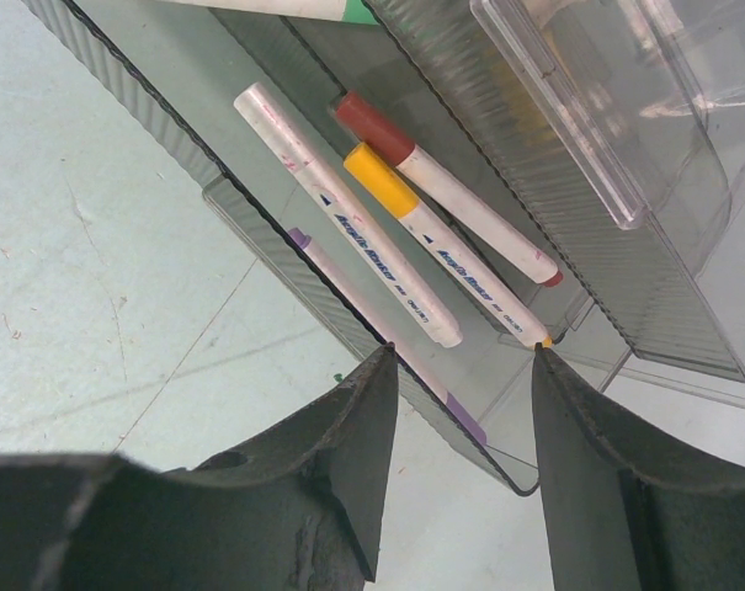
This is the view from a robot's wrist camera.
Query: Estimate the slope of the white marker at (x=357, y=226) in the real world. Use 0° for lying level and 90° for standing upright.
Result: 0 degrees
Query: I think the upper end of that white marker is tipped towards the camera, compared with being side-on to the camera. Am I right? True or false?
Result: True
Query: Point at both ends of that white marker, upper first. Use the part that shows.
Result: (x=244, y=92) and (x=457, y=344)
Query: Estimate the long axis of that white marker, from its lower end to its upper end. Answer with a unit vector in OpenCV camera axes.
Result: (-0.63, -0.72, -0.30)
